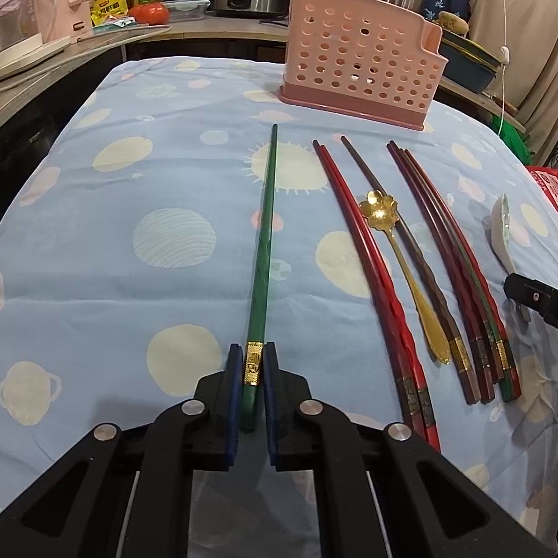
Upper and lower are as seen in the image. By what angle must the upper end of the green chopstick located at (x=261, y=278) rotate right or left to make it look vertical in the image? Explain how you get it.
Ends: upper (x=274, y=124); lower (x=245, y=432)
Result: Turn it left by 5 degrees
